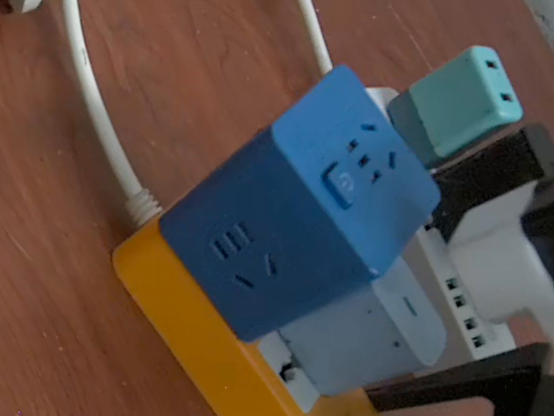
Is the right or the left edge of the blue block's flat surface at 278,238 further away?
Left.
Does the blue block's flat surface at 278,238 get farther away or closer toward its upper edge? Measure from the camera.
Closer.
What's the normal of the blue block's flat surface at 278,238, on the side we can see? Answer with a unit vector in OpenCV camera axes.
x=-0.33, y=0.36, z=-0.87
